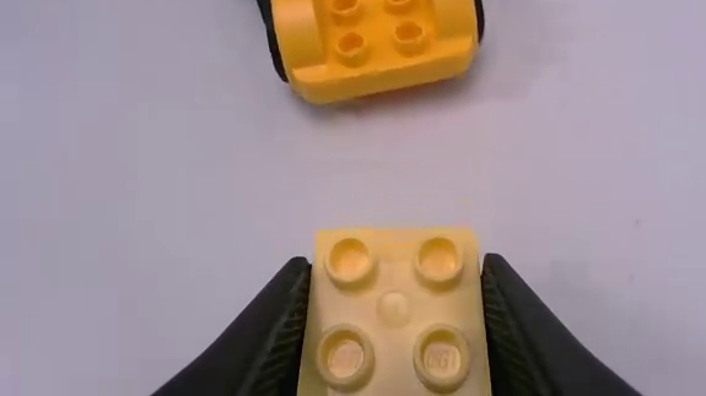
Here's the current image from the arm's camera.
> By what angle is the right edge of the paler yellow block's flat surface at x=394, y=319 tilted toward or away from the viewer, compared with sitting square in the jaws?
2 degrees toward
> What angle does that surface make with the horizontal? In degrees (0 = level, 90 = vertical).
4 degrees
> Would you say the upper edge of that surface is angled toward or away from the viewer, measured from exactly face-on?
Away
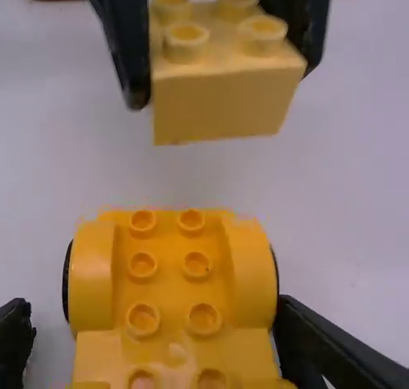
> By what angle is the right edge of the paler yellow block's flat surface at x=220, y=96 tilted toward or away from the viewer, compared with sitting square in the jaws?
8 degrees away
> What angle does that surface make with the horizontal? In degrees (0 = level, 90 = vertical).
86 degrees
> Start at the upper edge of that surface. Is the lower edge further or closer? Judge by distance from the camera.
Further
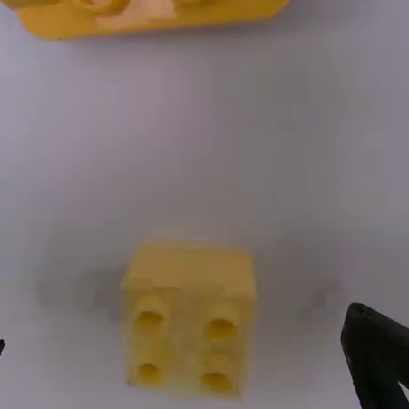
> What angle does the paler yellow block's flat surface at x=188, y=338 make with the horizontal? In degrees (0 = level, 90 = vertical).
5 degrees
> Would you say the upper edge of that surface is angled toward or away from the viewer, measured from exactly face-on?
Toward
